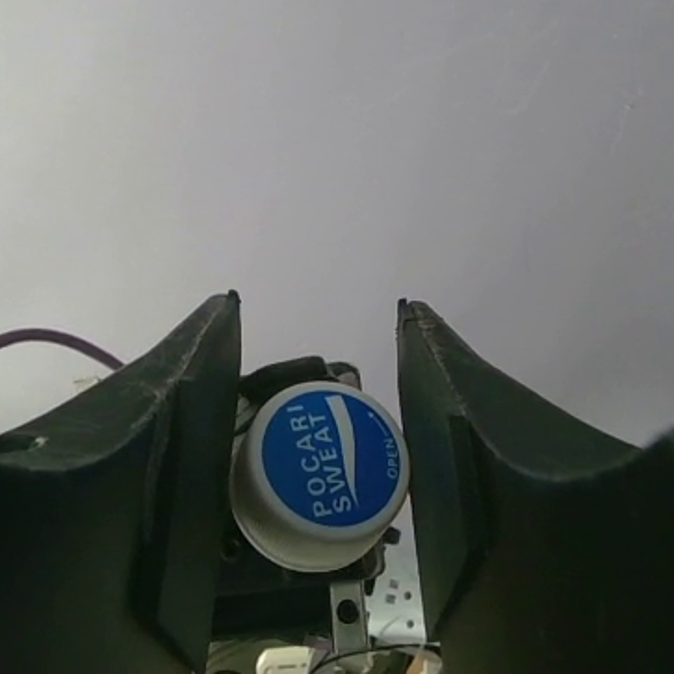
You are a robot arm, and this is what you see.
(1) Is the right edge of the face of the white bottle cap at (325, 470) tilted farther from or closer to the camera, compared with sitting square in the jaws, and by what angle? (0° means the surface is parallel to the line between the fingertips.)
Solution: farther by 9°
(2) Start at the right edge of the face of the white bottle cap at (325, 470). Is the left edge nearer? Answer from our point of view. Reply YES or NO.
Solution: YES
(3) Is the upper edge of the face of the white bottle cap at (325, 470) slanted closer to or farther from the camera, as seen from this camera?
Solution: farther
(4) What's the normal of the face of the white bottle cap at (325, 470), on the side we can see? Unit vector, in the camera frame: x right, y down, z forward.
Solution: [0.17, -0.51, -0.85]
